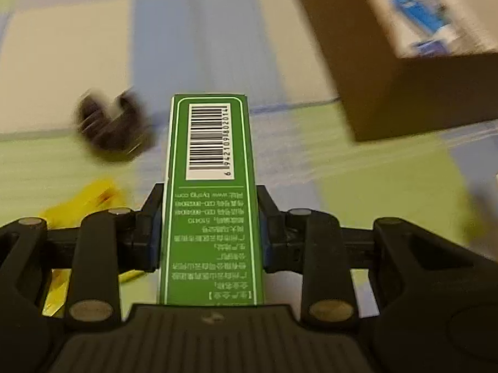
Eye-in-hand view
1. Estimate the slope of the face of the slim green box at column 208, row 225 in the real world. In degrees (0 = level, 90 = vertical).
12°.
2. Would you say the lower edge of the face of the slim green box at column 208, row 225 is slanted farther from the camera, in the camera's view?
No.
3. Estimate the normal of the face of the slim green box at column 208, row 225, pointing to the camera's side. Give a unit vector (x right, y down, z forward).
[0.05, -0.58, -0.82]
